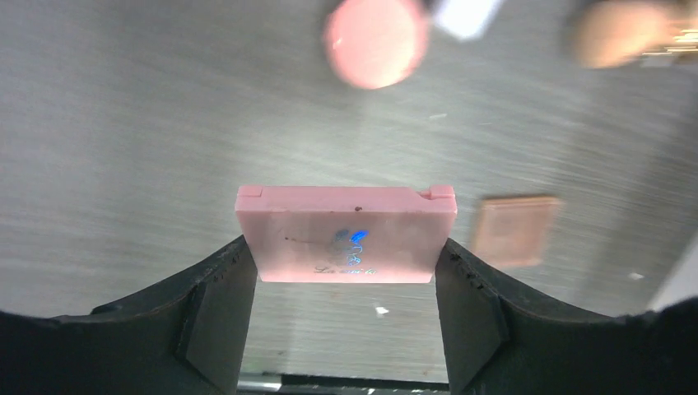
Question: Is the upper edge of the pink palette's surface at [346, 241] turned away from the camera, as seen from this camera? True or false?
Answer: False

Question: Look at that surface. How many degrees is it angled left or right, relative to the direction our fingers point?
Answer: 1 degree left

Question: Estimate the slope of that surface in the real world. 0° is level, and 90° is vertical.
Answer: 21 degrees

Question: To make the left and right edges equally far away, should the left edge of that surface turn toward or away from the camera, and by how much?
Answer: Turn it 2 degrees toward the camera

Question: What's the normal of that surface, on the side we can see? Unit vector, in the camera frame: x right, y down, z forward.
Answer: (-0.01, 0.73, -0.69)

